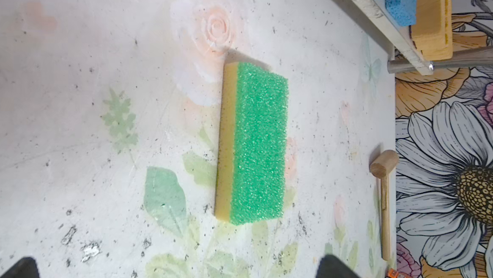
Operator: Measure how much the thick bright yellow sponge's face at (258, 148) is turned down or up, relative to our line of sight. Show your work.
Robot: Normal (right, down, forward): (0.79, 0.03, -0.61)
Result: 5° down
